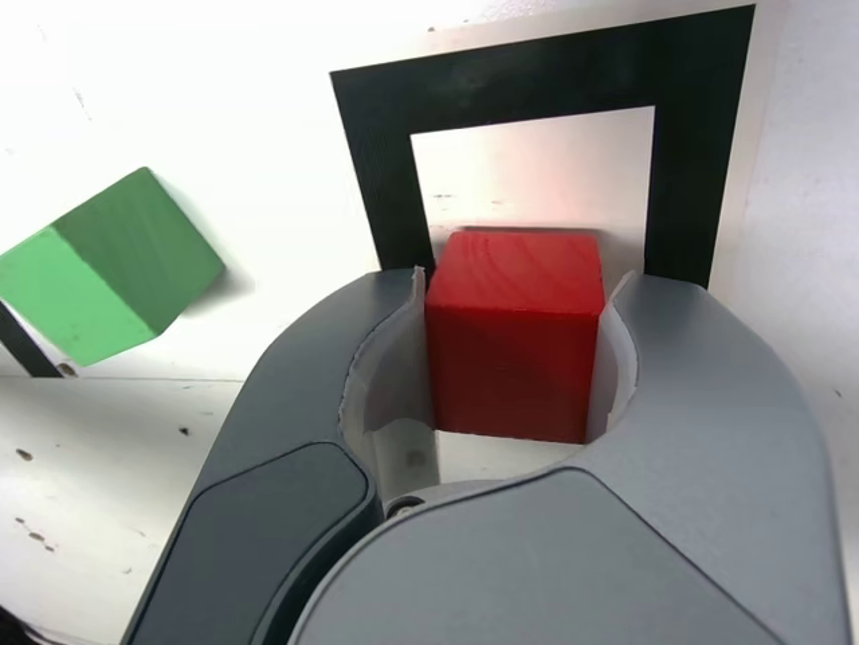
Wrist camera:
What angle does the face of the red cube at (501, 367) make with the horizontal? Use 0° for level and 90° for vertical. 10°
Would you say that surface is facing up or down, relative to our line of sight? down
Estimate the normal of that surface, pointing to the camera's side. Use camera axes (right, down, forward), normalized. [-0.22, 0.47, -0.86]
